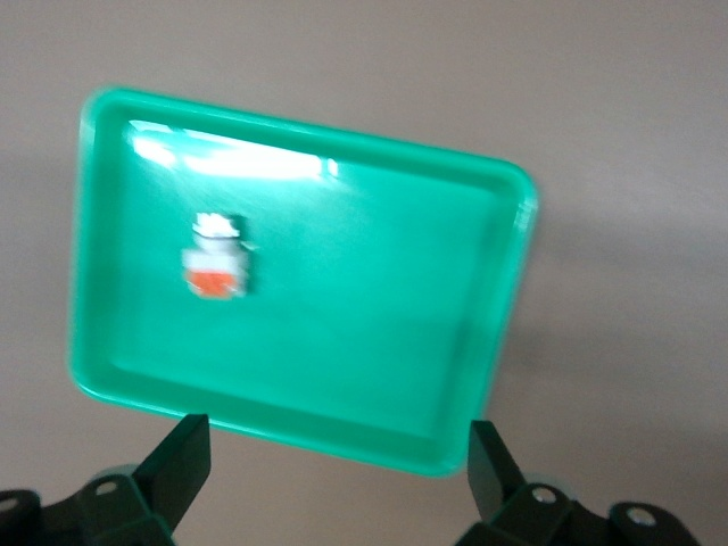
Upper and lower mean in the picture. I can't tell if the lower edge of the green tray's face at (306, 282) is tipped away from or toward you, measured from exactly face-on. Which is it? Away.
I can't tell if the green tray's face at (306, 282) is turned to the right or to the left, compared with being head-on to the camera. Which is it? Left.
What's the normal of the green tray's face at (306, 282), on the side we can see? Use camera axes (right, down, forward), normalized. (-0.09, 0.19, -0.98)
